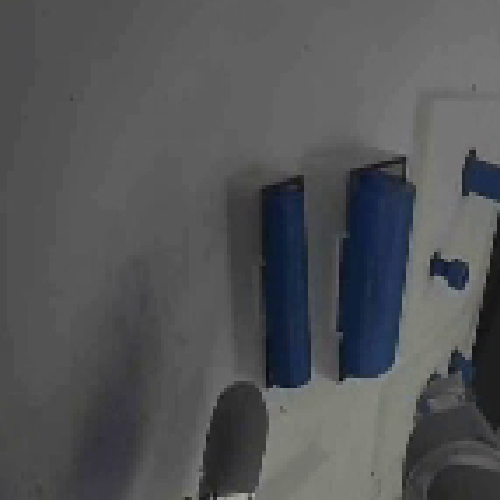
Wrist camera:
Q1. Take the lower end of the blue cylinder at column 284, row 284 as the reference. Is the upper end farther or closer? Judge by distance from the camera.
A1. closer

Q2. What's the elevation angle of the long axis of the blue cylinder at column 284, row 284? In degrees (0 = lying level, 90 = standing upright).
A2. 2°

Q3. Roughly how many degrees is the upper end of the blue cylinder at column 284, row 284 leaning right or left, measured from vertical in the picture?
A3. 0°

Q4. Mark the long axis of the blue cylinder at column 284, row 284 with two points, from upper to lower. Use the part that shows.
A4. column 284, row 179 and column 285, row 386

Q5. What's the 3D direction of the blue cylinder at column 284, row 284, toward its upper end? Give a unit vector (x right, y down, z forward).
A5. (-0.04, -0.96, -0.28)

